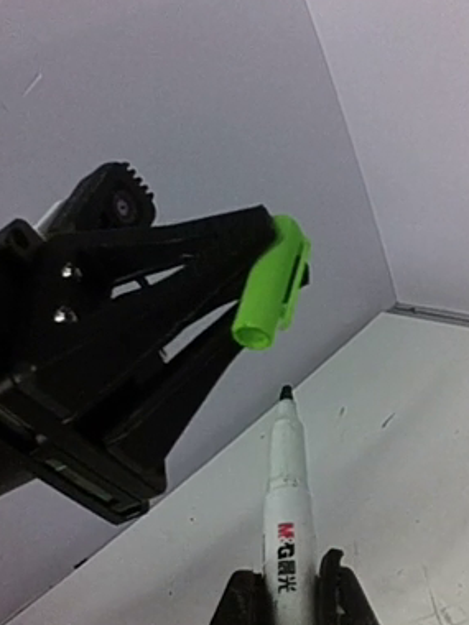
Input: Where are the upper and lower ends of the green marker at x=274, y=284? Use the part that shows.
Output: x=301, y=220 and x=247, y=348
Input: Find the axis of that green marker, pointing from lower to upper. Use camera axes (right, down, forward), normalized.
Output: x=0.35, y=-0.79, z=0.50
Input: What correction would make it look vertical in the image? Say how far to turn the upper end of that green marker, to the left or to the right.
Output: turn it left by 23 degrees
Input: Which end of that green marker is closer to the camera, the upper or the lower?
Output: lower
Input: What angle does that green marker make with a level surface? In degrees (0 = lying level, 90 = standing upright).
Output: 21 degrees
